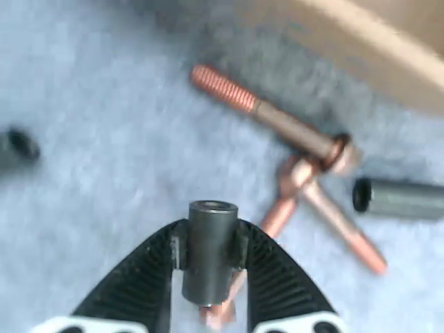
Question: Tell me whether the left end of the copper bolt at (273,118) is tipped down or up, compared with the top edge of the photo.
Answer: up

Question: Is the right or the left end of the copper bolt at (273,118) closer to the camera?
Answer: the left end

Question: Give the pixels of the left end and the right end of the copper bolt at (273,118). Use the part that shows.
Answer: (192,70) and (356,166)

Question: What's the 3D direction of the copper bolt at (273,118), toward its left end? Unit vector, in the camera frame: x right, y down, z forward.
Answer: x=-0.87, y=-0.49, z=-0.07

